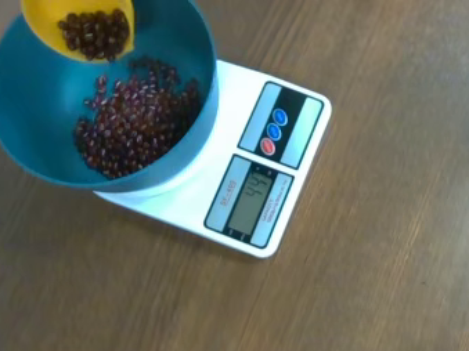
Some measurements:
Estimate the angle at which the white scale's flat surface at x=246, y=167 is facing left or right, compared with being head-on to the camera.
7 degrees left
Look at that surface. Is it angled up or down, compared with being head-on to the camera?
up
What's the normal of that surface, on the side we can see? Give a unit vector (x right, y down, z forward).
[-0.13, -0.33, -0.93]
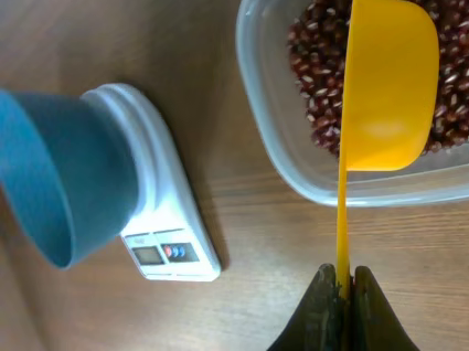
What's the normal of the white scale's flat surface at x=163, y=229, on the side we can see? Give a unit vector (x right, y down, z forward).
[-0.70, 0.39, -0.59]
